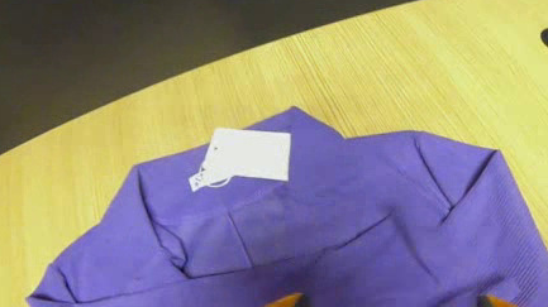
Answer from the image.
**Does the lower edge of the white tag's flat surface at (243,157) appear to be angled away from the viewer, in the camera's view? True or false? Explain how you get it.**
Normal (right, down, forward): [-0.22, -0.47, -0.86]
Result: false

